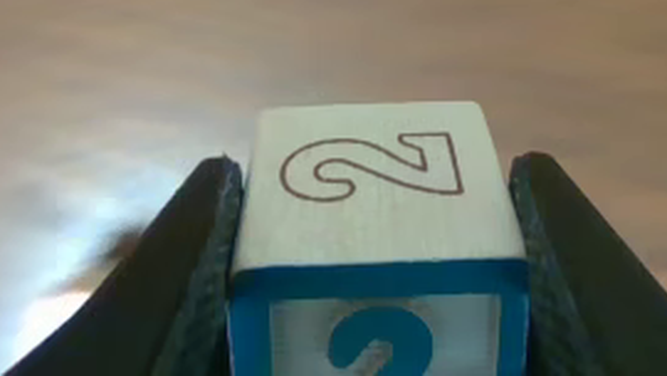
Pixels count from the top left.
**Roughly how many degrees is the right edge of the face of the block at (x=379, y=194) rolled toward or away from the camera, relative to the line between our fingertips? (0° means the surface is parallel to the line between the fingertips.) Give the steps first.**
Normal (right, down, forward): x=-0.02, y=-0.78, z=-0.63
Line between the fingertips: x=1.00, y=0.01, z=-0.04
Result: 0 degrees.

